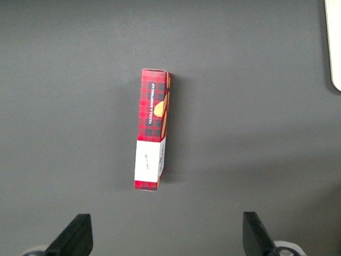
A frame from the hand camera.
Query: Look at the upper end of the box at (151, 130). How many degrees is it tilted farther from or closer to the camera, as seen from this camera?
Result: 13 deg closer
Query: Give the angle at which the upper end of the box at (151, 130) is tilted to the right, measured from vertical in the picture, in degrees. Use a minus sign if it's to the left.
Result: 4
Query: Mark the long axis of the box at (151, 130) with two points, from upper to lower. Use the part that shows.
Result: (156, 69) and (147, 190)
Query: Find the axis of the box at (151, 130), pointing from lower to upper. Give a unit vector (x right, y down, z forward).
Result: [0.08, -0.98, -0.20]
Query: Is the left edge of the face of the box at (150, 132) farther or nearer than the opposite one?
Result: Farther
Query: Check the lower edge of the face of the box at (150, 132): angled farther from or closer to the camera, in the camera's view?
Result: Farther
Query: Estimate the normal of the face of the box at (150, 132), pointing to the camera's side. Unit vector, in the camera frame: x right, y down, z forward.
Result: [-0.07, 0.17, -0.98]
